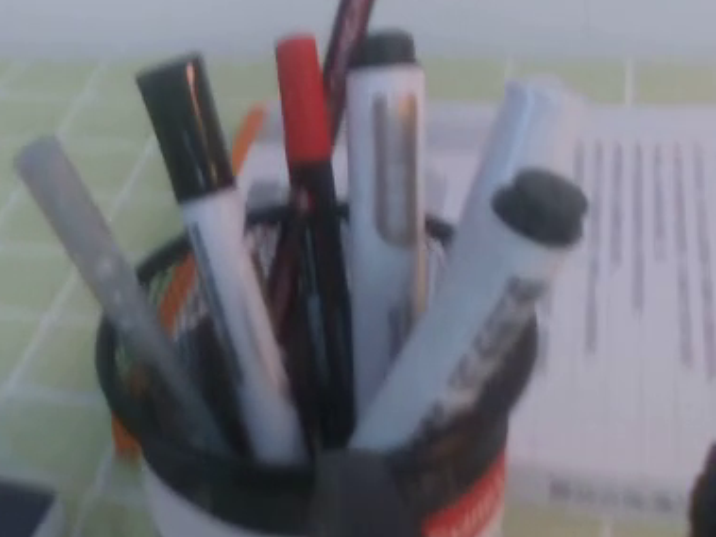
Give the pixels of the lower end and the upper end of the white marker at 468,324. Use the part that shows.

378,461 and 564,179

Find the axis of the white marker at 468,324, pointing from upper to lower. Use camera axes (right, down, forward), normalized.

(-0.40, 0.75, 0.52)

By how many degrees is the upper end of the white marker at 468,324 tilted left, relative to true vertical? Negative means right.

-25

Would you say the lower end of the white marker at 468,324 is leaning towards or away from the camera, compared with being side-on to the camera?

away

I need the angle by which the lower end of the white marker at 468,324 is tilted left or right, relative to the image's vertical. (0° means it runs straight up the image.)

left by 33 degrees

